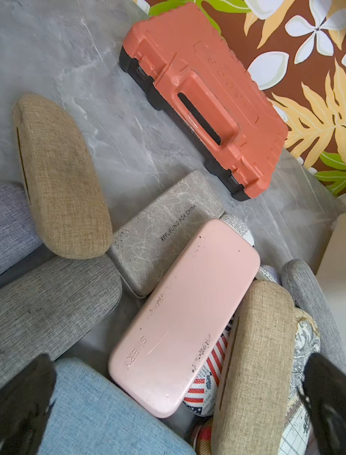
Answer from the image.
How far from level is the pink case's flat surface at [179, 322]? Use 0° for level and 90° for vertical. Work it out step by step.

Normal (right, down, forward): [0.21, -0.23, -0.95]
Up: [0.55, -0.32, -0.77]
Result: 23°

